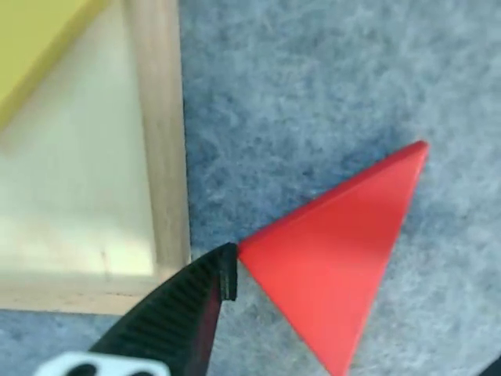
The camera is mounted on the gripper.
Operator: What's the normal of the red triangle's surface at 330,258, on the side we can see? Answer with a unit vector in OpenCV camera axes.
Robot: [-0.12, 0.35, -0.93]
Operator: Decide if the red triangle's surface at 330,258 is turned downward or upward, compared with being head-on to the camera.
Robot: downward
